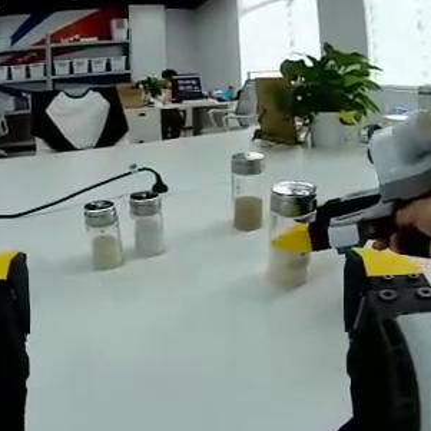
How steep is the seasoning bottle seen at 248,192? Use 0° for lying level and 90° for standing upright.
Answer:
88°
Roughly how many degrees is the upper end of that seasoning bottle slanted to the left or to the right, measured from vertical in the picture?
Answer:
to the left by 2°
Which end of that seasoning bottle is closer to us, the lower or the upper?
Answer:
the upper end
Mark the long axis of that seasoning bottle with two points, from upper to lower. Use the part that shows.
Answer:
246,152 and 249,231
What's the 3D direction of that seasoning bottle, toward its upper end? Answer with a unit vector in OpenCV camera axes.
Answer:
(-0.06, -0.91, -0.42)
